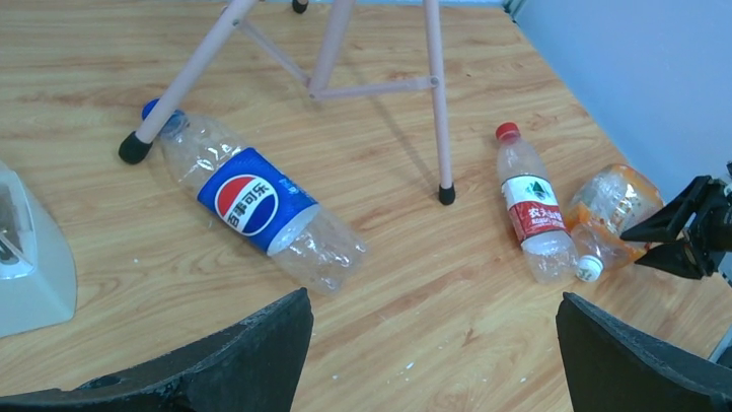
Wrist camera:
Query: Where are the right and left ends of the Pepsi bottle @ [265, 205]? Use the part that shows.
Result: [348, 279] and [168, 118]
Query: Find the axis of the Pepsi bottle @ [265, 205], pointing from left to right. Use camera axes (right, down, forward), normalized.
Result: (0.73, 0.64, -0.23)
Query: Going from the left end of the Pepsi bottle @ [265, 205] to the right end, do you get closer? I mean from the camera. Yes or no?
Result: Yes.
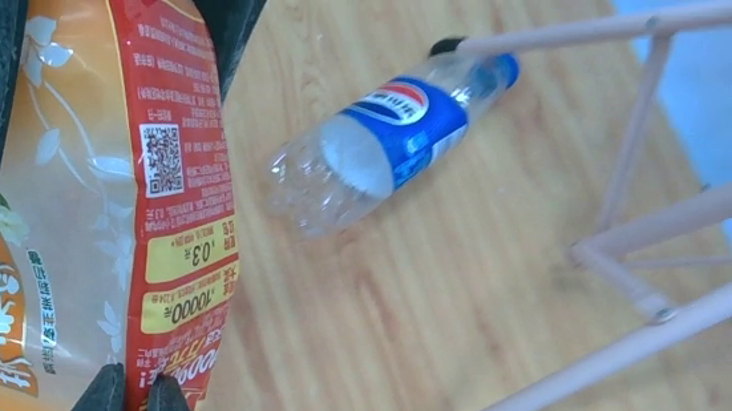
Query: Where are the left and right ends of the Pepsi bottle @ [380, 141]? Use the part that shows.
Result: [275, 217] and [507, 48]
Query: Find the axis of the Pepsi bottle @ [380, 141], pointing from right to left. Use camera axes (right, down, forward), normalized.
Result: (-0.56, 0.46, -0.69)
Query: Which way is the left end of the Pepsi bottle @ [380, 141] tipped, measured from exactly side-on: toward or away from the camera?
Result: Toward.
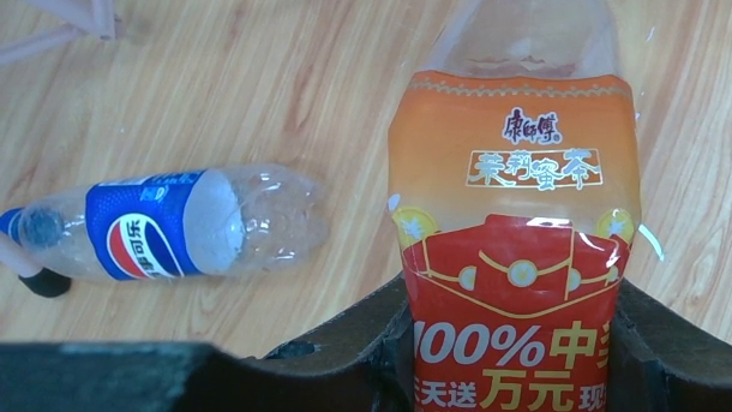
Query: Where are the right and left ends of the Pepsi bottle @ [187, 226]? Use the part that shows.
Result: [326, 214] and [1, 243]
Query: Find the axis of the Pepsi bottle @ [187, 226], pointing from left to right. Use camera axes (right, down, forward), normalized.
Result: (0.87, -0.08, -0.48)
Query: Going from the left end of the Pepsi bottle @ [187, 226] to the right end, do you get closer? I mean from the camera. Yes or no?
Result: Yes.
